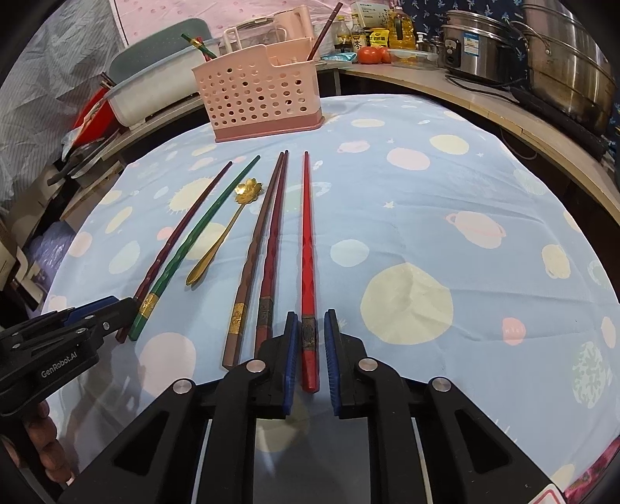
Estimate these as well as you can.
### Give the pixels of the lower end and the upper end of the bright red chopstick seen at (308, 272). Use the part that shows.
(310, 393) and (307, 151)

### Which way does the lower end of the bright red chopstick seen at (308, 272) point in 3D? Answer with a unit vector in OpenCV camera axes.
x=0.01, y=0.74, z=-0.67

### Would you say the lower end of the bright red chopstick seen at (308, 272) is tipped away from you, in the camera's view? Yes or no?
No.

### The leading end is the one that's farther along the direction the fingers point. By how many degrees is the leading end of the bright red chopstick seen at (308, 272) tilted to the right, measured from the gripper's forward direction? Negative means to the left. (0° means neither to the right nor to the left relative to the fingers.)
-1

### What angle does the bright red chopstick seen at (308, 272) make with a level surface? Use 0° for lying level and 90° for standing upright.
1 degree.

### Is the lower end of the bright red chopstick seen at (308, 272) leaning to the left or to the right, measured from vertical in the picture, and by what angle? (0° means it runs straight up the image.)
1 degree right.

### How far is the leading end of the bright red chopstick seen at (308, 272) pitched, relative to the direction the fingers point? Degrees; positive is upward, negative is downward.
35

